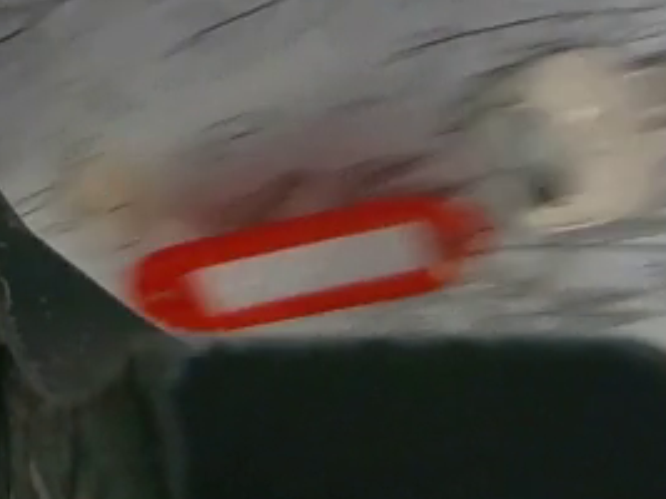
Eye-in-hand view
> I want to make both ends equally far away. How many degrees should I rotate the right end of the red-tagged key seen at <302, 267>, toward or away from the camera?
turn it toward the camera by 1 deg
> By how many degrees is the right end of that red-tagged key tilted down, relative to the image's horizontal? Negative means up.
-11
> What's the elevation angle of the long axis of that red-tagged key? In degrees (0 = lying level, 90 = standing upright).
3 deg
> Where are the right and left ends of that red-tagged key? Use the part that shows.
<490, 230> and <132, 299>
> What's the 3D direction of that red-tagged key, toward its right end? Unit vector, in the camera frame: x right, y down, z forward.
(0.97, -0.23, 0.04)
